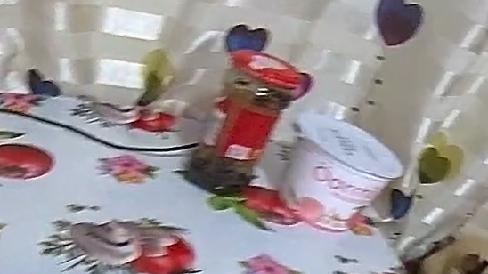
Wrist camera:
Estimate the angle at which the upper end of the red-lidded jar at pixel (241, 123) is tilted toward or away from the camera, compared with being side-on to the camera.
Toward the camera by 22°

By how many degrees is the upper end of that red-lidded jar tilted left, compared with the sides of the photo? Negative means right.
-25

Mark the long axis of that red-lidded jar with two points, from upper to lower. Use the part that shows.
(274, 56) and (210, 191)

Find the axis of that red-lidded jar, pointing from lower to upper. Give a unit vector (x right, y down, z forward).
(0.37, -0.84, -0.39)

